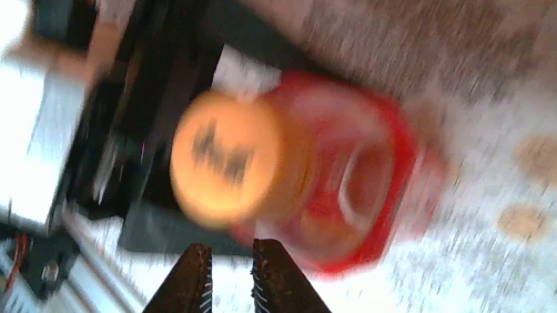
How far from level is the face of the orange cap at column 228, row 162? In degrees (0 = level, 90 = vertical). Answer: 5°
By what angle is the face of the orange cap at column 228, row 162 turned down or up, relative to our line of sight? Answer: 3° up
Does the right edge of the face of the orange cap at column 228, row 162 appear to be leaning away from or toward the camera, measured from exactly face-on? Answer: Toward the camera
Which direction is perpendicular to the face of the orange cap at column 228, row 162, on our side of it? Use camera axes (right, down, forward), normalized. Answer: x=-0.31, y=-0.06, z=-0.95
